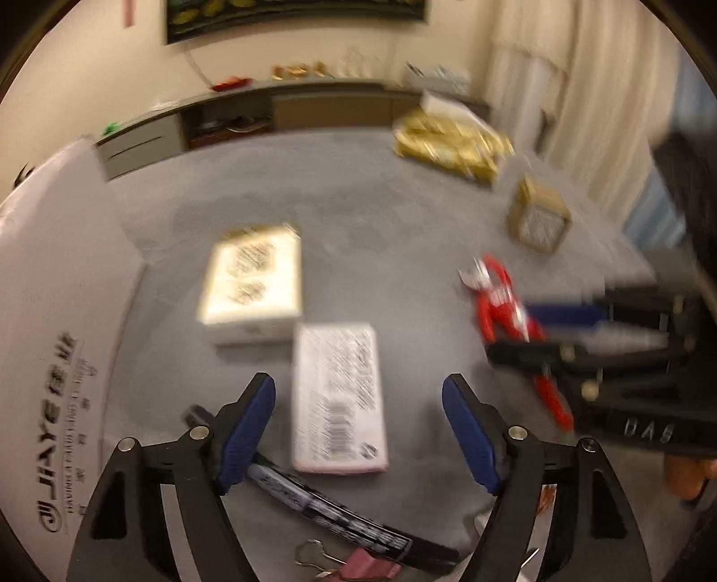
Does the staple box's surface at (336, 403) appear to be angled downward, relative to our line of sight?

no

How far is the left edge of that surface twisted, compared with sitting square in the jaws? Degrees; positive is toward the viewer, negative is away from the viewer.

2

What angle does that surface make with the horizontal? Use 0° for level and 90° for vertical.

0°

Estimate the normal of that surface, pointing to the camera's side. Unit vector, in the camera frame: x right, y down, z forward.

[0.05, -0.65, -0.76]

